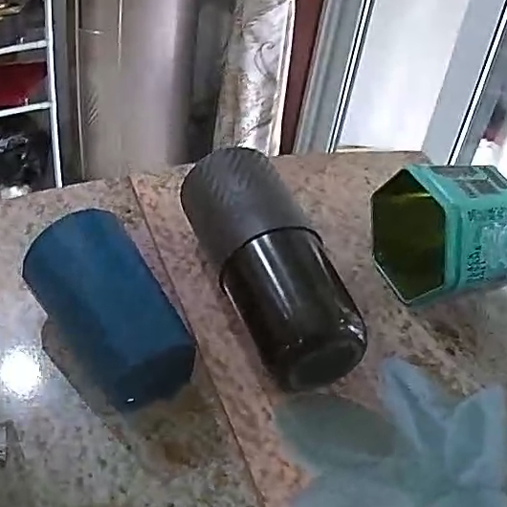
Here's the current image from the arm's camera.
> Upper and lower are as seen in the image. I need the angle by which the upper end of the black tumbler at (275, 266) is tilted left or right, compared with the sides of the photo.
left by 27 deg
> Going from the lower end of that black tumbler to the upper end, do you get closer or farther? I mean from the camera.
farther
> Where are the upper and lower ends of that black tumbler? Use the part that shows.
(215, 151) and (331, 383)
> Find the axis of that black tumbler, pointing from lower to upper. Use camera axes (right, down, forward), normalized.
(-0.35, -0.74, 0.57)
